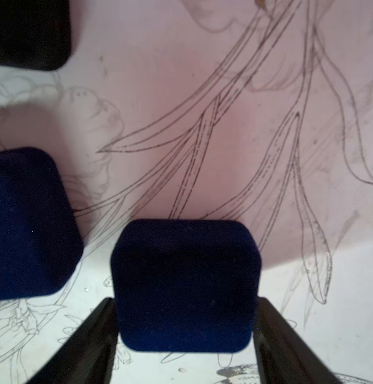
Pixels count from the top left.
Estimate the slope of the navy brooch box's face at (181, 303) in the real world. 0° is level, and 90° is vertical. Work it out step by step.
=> Normal (right, down, forward): [-0.02, 0.32, -0.95]
Up: [0.00, 0.37, -0.93]
Result: 4 degrees.
